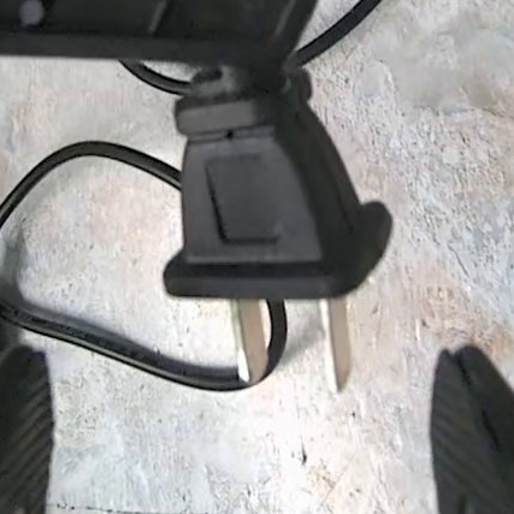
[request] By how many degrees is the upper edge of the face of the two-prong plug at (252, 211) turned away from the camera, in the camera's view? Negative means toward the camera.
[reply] -17
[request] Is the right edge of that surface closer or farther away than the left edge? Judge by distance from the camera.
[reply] Closer
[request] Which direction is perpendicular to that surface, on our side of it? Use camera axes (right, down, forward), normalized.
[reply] [-0.38, 0.32, -0.87]
